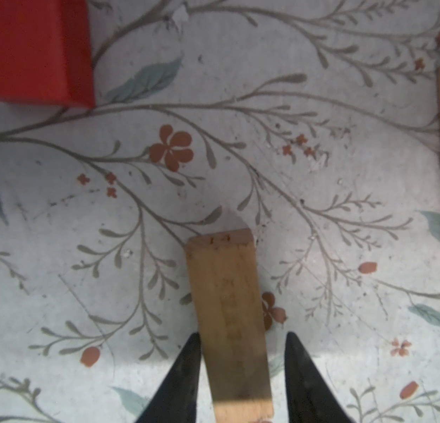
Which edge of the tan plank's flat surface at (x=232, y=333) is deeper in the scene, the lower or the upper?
lower
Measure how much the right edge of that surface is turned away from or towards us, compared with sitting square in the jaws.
away by 3°
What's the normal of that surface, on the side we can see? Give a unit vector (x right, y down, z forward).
[-0.02, 0.25, -0.97]
